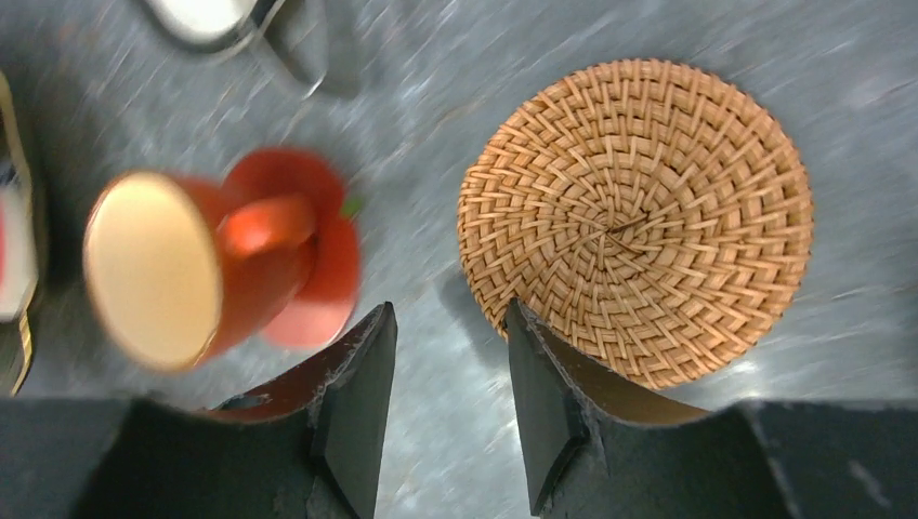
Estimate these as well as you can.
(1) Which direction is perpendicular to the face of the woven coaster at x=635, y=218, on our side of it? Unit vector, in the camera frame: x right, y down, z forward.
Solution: [-0.38, 0.06, -0.92]
